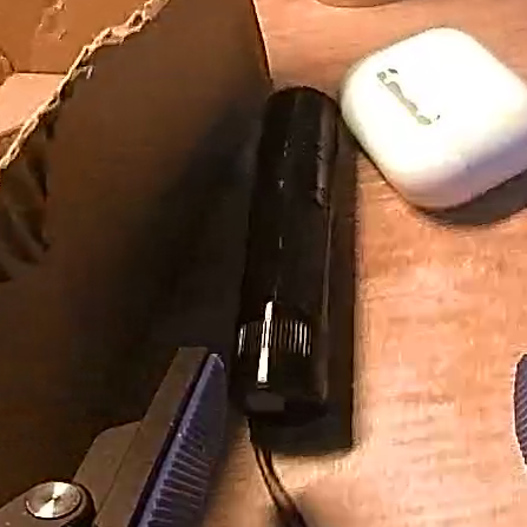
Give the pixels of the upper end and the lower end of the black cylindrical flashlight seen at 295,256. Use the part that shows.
311,88 and 281,425
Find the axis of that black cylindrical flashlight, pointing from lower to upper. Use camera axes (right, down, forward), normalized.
[0.10, -0.81, 0.58]
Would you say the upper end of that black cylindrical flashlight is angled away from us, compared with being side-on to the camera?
Yes
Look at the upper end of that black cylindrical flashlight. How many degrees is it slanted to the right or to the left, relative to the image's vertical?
5° right
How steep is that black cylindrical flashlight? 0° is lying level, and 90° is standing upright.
1°
